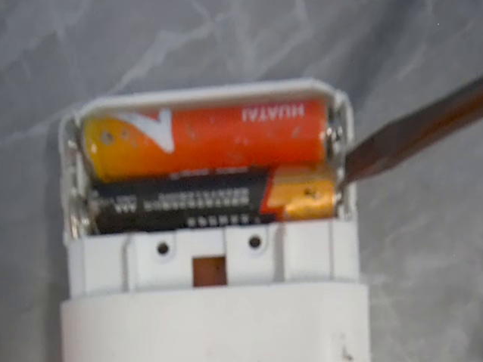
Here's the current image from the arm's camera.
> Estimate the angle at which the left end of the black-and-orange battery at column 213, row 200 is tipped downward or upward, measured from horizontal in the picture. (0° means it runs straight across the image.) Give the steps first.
Ends: left column 89, row 211; right column 336, row 190
Result: 5 degrees downward
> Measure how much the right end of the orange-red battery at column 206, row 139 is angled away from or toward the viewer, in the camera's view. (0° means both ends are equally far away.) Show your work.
Ends: right column 328, row 127; left column 83, row 152
Axis, left to right (right, down, forward): (1.00, -0.08, -0.04)
Result: 6 degrees toward the viewer
